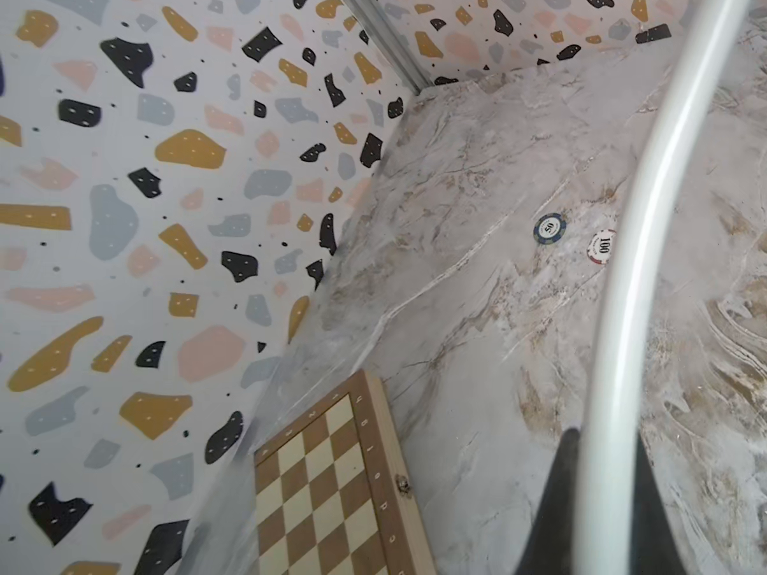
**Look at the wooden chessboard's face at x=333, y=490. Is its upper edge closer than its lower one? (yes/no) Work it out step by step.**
Normal (right, down, forward): (-0.61, -0.48, -0.63)
Result: no

